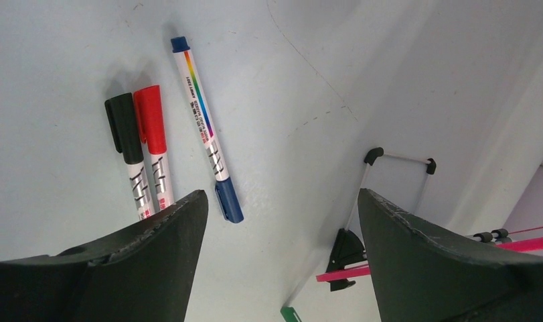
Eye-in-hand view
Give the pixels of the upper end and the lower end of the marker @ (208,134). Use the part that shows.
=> (177,37) and (236,223)
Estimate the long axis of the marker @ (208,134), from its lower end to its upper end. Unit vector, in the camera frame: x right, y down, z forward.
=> [-0.18, -0.85, -0.49]
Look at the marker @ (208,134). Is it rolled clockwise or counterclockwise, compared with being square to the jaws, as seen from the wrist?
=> CCW
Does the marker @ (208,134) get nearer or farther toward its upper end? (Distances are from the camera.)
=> nearer
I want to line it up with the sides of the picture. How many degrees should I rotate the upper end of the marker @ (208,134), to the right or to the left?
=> turn it 17 deg right
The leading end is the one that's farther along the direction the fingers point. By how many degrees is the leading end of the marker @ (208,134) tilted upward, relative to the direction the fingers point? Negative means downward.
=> 70
